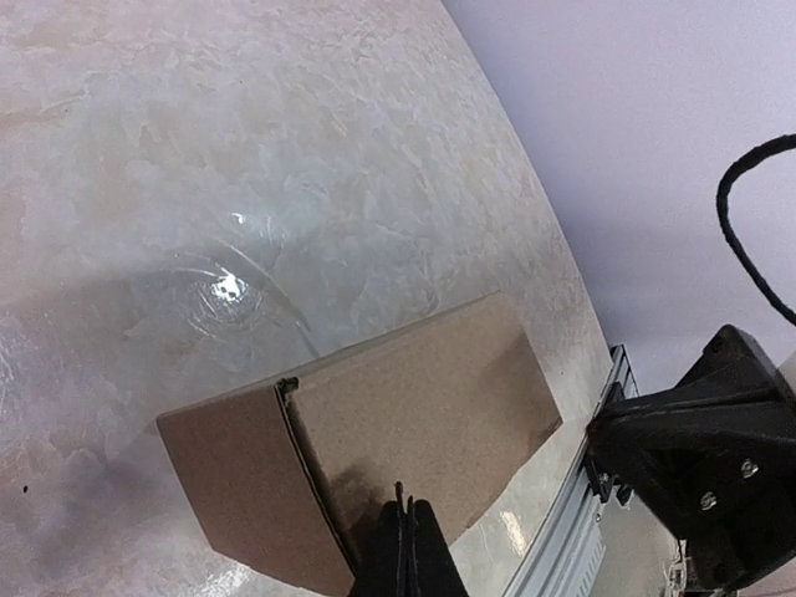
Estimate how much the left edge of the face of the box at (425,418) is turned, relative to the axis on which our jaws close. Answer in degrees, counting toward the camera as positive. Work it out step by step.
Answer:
Normal (right, down, forward): [0.69, -0.32, -0.65]
Line between the fingertips: [1.00, -0.02, -0.01]
Result: 44
